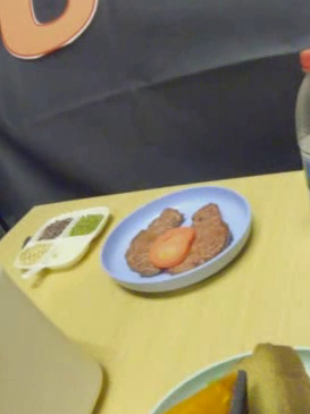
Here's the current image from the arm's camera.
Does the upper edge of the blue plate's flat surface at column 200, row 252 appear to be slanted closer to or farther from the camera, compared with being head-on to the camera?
Farther

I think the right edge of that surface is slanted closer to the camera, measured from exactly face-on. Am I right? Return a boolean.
True

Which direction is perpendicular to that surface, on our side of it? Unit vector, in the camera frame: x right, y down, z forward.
(-0.40, -0.79, -0.46)

